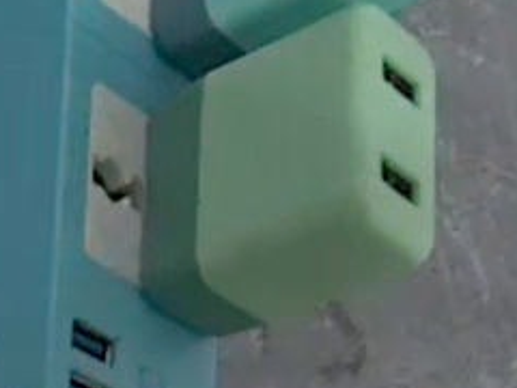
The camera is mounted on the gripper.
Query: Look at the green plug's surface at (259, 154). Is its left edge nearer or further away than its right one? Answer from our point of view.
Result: further away
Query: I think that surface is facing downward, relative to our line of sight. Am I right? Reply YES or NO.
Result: NO
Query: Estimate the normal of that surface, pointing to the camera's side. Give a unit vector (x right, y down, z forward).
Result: [-0.57, -0.40, -0.72]
